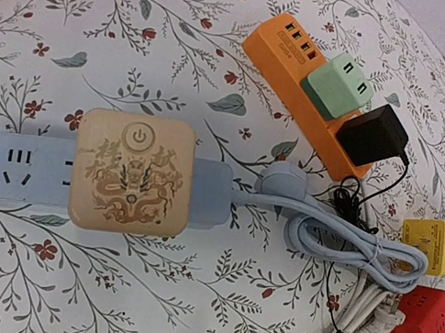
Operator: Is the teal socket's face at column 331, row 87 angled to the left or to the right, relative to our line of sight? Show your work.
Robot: Normal (right, down, forward): x=-0.71, y=0.59, z=-0.38
Result: to the left
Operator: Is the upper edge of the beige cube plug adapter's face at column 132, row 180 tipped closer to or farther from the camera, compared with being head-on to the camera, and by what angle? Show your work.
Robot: Normal (right, down, forward): x=0.38, y=-0.11, z=-0.92
Result: farther from the camera by 4 degrees
